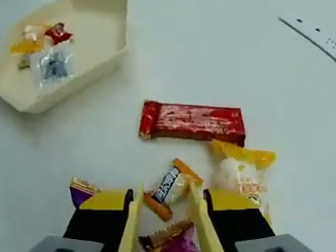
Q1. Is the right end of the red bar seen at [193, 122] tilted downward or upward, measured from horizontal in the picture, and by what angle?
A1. Down by 3 degrees

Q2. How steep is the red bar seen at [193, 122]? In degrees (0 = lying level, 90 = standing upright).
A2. 3 degrees

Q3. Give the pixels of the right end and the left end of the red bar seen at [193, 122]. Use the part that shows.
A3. [245, 125] and [140, 119]

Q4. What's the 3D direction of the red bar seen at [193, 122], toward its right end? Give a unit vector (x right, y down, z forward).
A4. x=0.99, y=0.07, z=-0.15

